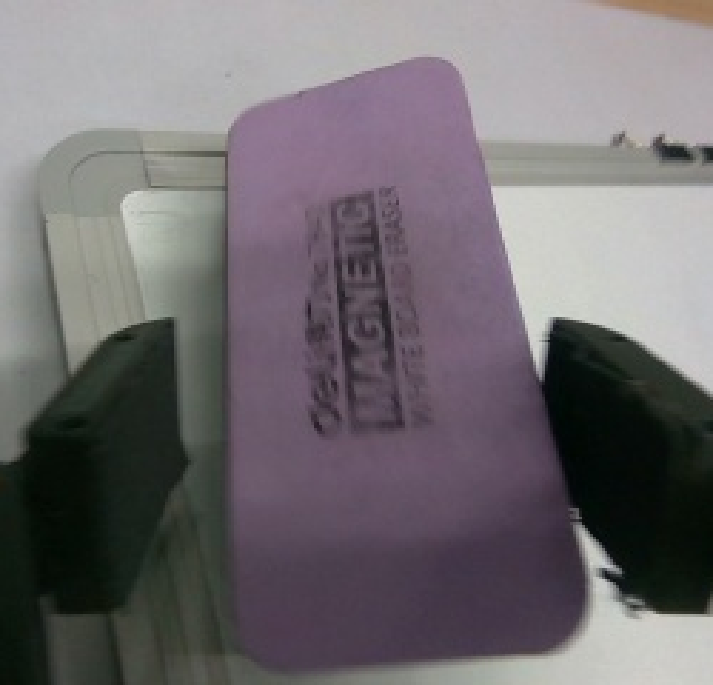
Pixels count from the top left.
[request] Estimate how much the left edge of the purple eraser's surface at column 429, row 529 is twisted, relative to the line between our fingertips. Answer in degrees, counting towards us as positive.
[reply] -15
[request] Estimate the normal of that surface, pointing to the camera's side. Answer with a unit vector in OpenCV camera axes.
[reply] x=-0.17, y=-0.35, z=-0.92
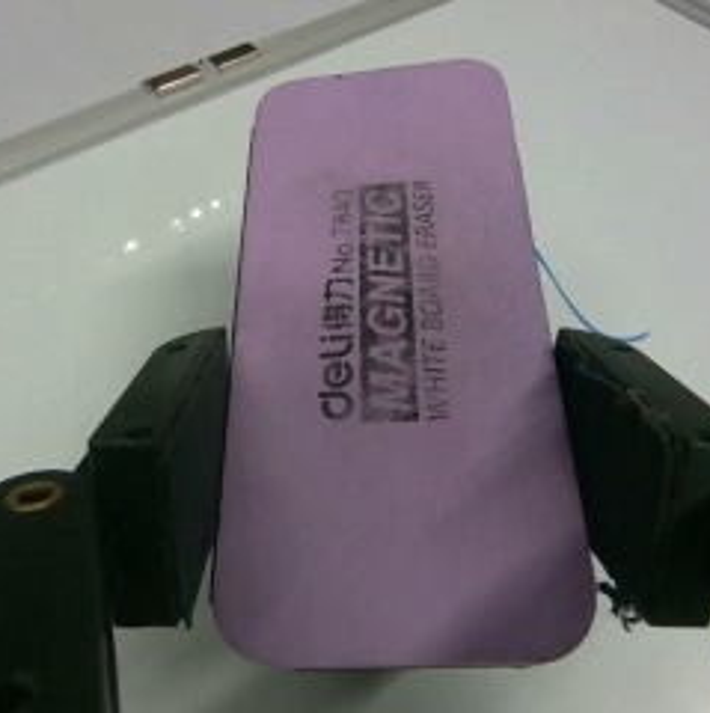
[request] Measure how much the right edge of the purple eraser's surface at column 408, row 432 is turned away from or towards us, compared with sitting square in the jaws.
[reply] towards by 7 deg
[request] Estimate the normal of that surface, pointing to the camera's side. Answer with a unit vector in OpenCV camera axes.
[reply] x=-0.09, y=-0.38, z=-0.92
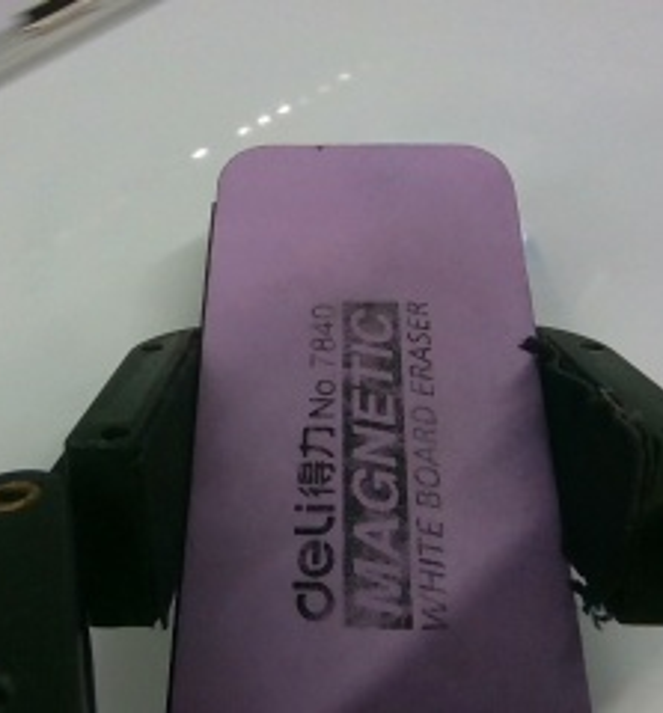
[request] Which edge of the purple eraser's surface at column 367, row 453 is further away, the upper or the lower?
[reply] upper
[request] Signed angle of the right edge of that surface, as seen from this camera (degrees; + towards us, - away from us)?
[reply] -5
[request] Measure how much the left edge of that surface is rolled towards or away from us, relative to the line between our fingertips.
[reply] away by 1 deg
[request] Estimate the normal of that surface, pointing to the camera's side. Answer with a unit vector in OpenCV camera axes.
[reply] x=0.03, y=-0.41, z=-0.91
